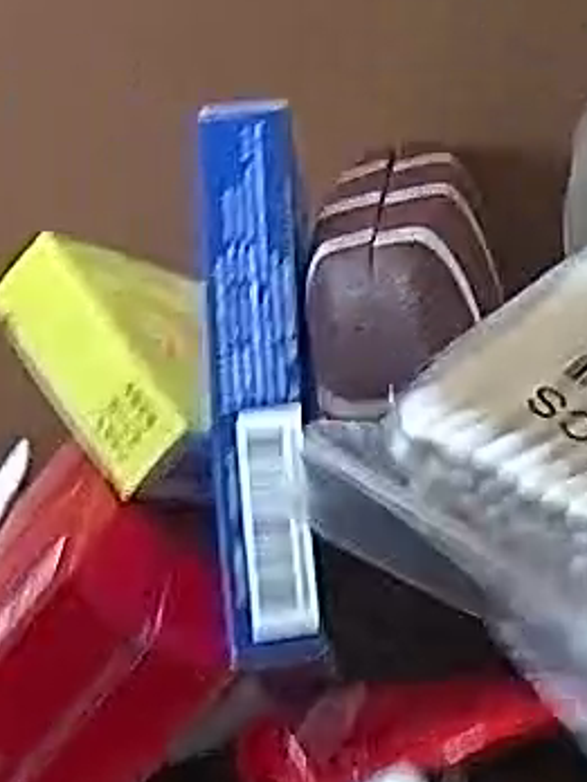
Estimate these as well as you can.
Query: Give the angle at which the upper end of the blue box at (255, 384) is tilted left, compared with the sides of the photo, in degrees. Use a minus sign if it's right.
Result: 2
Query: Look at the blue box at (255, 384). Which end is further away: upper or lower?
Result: the upper end
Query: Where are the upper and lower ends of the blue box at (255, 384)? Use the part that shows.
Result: (249, 101) and (273, 668)
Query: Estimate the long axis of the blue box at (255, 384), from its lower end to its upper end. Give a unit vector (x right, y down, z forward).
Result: (-0.06, -0.95, 0.32)
